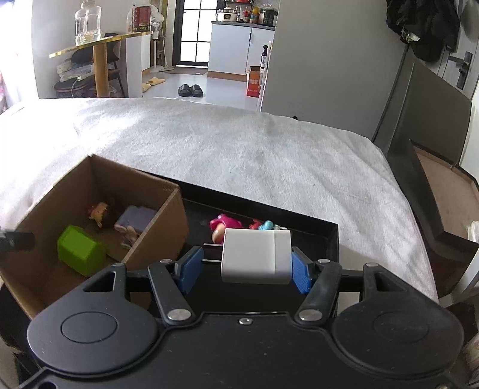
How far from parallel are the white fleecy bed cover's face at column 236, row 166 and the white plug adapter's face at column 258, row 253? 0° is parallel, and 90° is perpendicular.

12 deg

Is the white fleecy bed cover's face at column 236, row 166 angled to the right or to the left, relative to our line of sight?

right

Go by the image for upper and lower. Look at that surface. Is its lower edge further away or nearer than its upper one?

nearer

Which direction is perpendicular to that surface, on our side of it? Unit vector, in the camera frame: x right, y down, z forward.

x=0.10, y=-0.73, z=-0.67

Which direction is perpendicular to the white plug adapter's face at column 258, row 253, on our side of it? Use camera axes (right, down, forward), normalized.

x=-0.06, y=-0.65, z=-0.76

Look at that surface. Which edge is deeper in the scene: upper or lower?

upper

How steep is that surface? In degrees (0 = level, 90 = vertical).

12 deg

